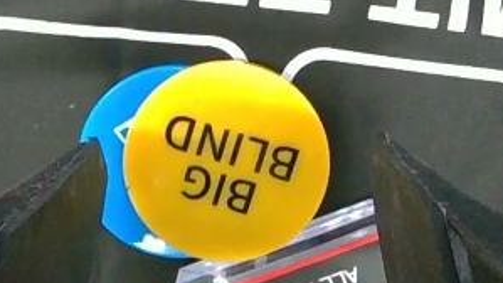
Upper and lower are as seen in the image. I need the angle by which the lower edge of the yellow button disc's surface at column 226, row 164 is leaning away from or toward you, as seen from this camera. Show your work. Normal (right, down, forward): (0.02, 0.26, -0.97)
Result: away by 17°
